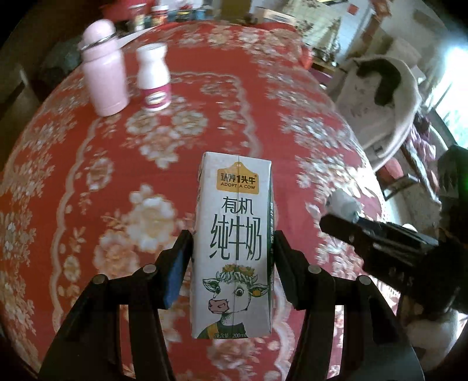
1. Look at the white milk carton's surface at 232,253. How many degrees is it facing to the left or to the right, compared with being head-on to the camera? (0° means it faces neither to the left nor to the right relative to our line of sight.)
11 deg to the right
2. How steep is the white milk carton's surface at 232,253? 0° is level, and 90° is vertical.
7 deg
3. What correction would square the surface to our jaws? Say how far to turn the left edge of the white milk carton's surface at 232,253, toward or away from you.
turn it 9 deg away from me
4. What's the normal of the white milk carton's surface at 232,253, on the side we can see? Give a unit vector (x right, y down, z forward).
x=0.19, y=-0.37, z=-0.91
